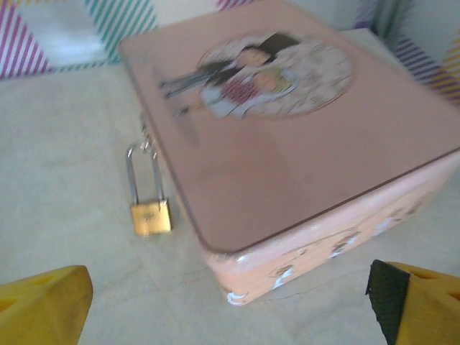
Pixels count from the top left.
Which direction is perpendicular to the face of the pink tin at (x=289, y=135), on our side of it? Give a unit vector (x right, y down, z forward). x=-0.07, y=-0.61, z=-0.79
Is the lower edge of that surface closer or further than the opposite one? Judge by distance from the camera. closer
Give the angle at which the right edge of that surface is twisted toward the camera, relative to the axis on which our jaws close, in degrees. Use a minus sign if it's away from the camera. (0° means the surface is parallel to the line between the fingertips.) 4
